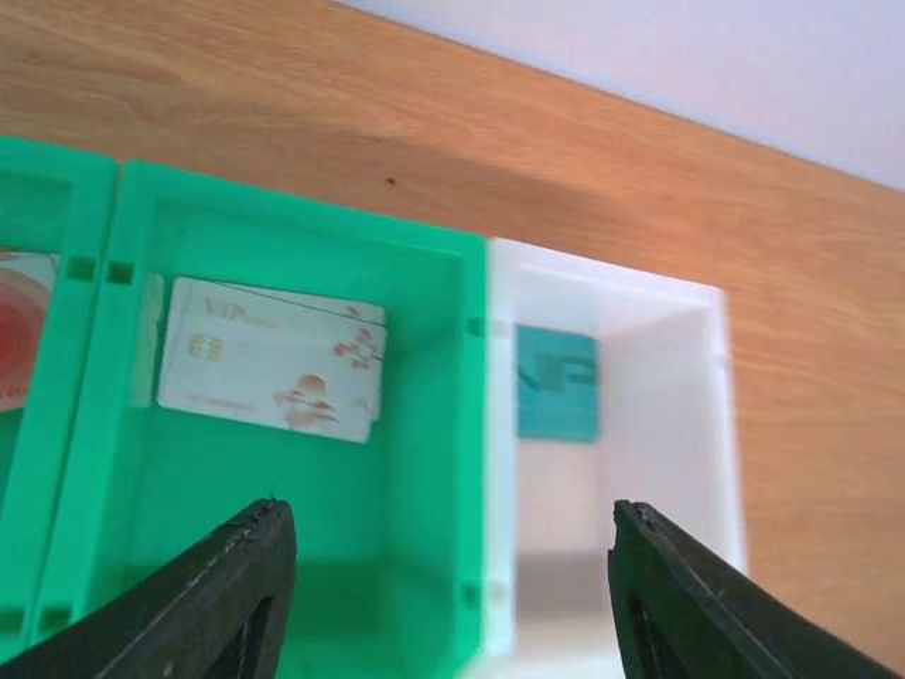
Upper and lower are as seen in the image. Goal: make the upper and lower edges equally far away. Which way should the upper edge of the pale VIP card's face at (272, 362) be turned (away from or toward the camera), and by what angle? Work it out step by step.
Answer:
Normal (right, down, forward): (0.40, -0.16, -0.90)
Result: Turn it toward the camera by 7°
